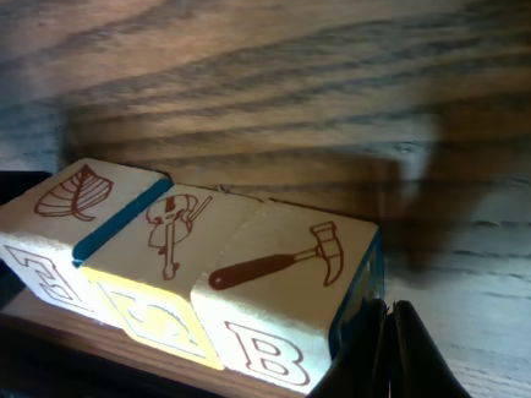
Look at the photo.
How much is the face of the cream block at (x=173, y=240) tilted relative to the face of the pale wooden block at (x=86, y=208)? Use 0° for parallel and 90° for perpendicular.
1°
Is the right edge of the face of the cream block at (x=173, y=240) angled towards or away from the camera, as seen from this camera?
towards
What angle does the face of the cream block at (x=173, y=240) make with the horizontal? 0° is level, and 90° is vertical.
90°
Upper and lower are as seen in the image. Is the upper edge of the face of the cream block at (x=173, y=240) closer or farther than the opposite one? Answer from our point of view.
farther
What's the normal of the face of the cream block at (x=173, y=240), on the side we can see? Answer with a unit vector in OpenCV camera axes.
x=-0.21, y=-0.77, z=-0.60
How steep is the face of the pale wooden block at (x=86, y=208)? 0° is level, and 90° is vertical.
89°
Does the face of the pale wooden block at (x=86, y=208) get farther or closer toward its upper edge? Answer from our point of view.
farther
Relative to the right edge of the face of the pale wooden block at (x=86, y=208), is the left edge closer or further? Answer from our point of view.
further
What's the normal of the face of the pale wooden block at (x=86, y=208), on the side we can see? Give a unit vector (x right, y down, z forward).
x=-0.20, y=-0.78, z=-0.60
